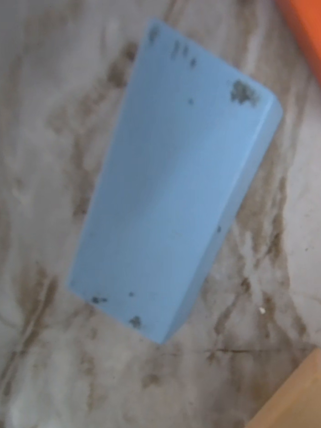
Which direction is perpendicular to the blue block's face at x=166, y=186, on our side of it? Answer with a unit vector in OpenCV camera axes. x=-0.44, y=0.09, z=-0.89
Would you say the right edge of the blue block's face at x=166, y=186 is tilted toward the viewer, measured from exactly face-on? yep
